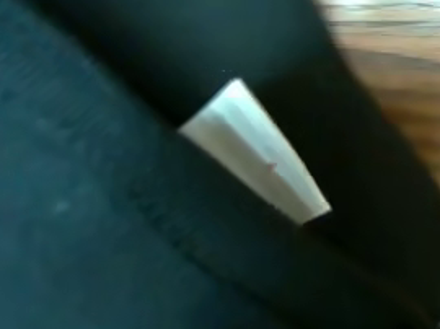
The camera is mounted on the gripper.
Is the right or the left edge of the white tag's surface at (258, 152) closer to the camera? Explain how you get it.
Normal (right, down, forward): (-0.36, 0.22, -0.91)
Result: the right edge
